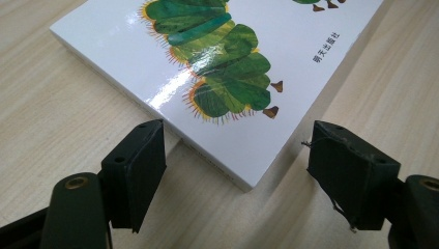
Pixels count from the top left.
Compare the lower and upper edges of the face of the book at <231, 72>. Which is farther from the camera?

the upper edge

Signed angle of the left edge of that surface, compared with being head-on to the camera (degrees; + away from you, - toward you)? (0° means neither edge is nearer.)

-7

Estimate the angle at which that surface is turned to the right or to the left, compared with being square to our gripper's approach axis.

5° to the right

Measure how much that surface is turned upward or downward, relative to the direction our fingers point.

39° upward

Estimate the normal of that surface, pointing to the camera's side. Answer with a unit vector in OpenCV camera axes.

[0.06, -0.36, -0.93]

